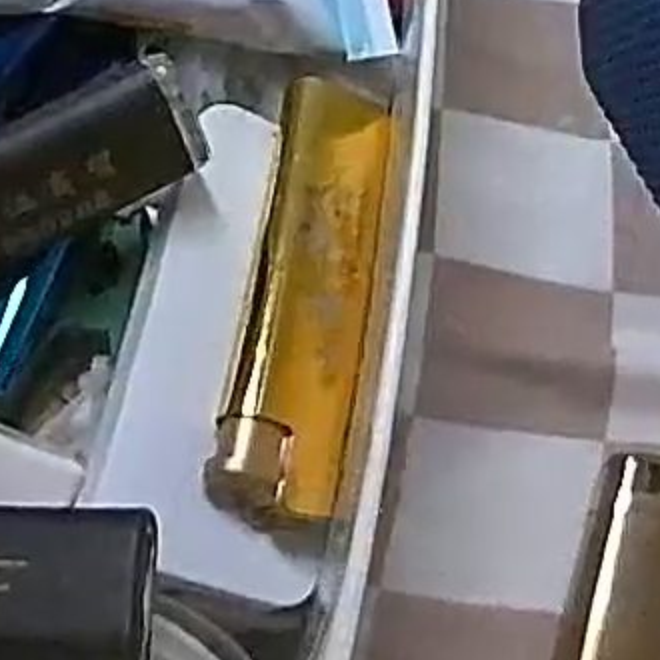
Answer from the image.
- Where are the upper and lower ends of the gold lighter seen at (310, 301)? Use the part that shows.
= (339, 80) and (273, 518)
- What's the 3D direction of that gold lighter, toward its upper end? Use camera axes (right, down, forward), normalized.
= [0.10, -0.90, 0.43]
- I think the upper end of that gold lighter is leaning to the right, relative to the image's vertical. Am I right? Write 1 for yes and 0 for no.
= 1
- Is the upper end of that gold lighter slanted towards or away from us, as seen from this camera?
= Away.
